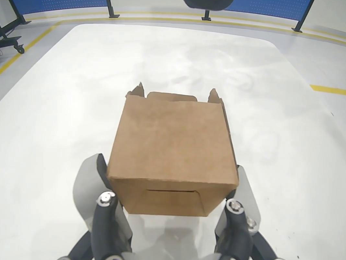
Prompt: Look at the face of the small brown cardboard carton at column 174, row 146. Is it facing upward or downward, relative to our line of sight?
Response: Upward

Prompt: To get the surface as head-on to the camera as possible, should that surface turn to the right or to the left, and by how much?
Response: Turn it to the left by 5 deg

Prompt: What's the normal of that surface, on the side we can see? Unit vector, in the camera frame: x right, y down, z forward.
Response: [0.06, -0.73, -0.68]

